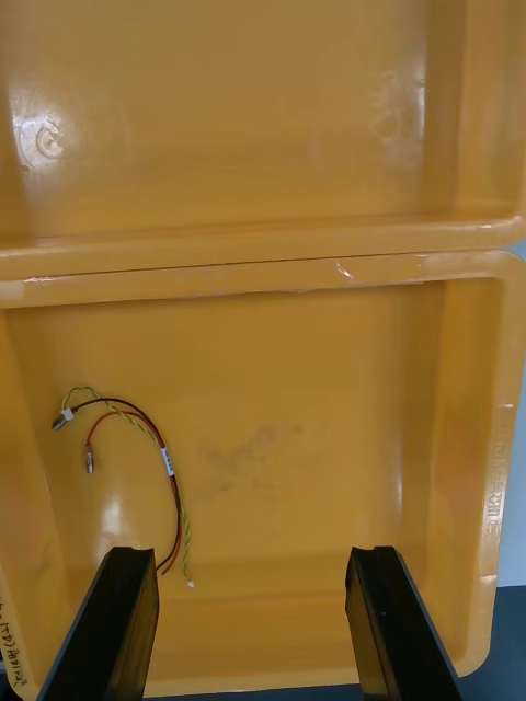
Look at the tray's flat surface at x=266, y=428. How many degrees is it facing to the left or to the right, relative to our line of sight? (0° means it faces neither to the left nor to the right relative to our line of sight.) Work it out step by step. Normal (right, down, forward): (0.05, 0.28, -0.96)
Result: right by 4 deg
